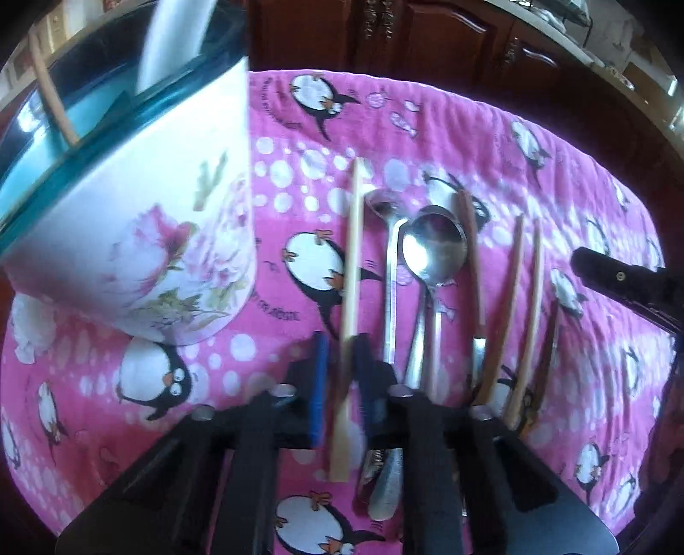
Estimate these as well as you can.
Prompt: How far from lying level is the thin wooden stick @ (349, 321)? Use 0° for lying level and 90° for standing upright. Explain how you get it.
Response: Ends: lower (335, 482); upper (359, 158)
Axis, upper to lower (right, down, forward): (-0.08, 0.89, -0.46)
Up: (0.08, -0.46, -0.88)
Result: 1°.

